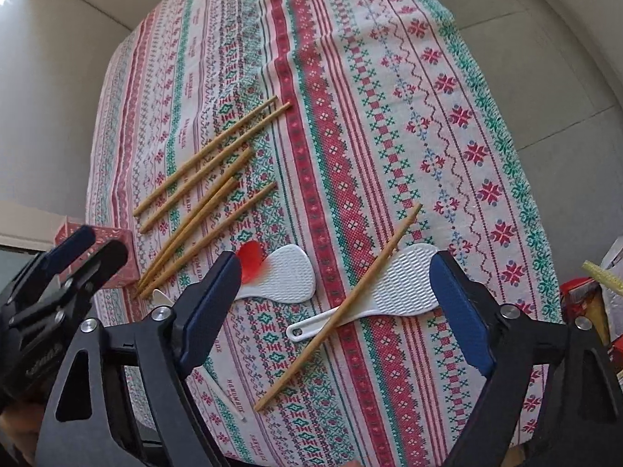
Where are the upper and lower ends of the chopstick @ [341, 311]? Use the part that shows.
[419, 203] and [254, 410]
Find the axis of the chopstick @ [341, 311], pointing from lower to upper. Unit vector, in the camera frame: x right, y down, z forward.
[0.53, -0.81, -0.27]
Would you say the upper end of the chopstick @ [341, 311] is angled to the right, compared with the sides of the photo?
Yes.
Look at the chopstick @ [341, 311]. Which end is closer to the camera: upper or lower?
The upper end.
